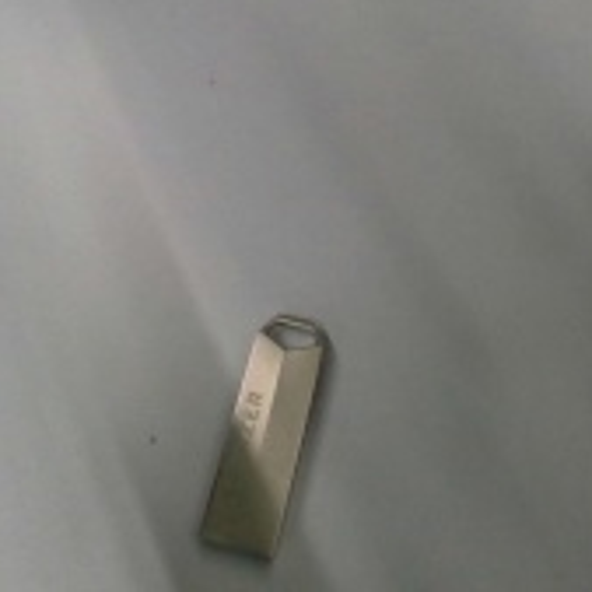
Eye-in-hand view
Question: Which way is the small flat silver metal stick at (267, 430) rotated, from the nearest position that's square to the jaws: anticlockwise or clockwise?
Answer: clockwise

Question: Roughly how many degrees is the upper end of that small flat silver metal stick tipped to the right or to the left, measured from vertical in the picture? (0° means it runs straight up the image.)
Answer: 16 deg to the right

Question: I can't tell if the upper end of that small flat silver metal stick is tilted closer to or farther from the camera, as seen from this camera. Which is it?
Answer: farther from the camera

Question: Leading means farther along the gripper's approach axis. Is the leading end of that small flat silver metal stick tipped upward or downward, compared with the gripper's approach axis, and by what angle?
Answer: 43 deg upward

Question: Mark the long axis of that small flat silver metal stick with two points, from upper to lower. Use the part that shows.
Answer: (299, 318) and (232, 552)

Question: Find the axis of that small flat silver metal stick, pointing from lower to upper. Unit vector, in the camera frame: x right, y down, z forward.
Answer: (0.27, -0.90, 0.35)

